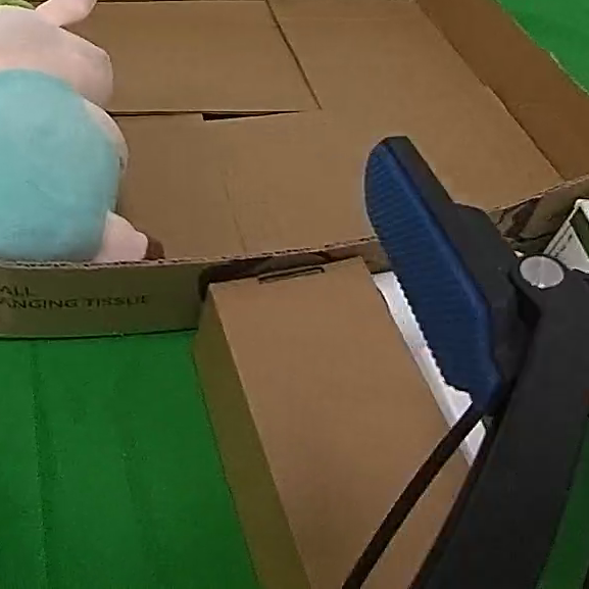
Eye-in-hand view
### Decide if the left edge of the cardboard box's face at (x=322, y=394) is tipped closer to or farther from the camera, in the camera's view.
Closer

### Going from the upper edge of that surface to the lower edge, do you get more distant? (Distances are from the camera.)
No

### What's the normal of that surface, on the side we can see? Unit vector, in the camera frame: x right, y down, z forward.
[0.24, -0.55, -0.80]

